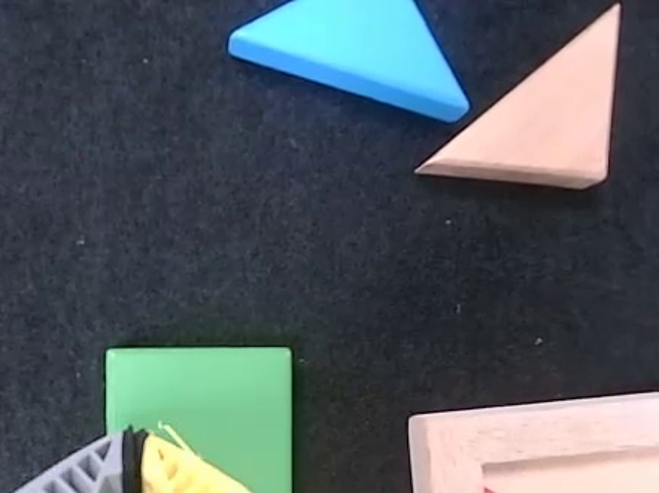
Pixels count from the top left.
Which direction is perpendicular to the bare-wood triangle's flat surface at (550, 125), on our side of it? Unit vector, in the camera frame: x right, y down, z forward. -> x=0.22, y=-0.14, z=-0.97
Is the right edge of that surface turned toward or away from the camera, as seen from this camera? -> away
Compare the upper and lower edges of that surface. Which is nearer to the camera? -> lower
